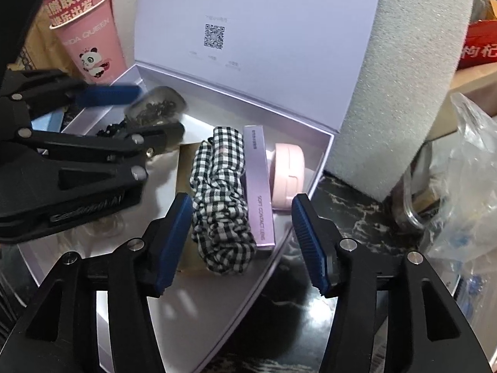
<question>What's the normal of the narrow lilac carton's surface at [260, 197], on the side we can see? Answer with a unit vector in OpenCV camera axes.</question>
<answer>(0.03, -0.42, -0.91)</answer>
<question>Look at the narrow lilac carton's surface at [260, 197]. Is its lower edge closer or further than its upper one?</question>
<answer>closer</answer>
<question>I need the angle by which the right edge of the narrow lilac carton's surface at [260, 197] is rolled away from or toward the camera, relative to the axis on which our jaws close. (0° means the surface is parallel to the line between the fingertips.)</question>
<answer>0 degrees</answer>
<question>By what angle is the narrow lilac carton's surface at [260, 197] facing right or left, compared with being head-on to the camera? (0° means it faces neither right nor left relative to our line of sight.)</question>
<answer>right by 5 degrees</answer>
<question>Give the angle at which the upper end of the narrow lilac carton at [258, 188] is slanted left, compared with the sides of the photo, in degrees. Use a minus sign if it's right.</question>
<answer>5</answer>
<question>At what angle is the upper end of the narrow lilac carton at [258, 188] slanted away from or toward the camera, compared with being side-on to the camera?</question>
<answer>away by 26 degrees</answer>
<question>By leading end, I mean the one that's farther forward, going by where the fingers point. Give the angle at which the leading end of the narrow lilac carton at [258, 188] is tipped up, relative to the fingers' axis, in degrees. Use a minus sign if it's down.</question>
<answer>38</answer>
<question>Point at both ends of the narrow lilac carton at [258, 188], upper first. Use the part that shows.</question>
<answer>[252, 125] and [264, 250]</answer>
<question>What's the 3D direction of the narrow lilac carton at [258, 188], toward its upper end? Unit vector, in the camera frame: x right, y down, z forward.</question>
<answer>(-0.06, -0.90, 0.42)</answer>
